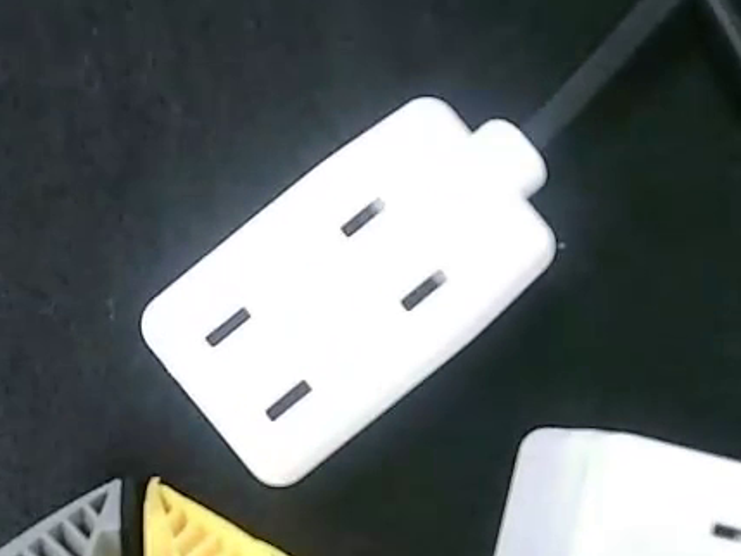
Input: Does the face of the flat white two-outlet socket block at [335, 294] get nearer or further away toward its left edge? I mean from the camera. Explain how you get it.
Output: Normal (right, down, forward): [0.19, -0.18, -0.96]
Result: Nearer.
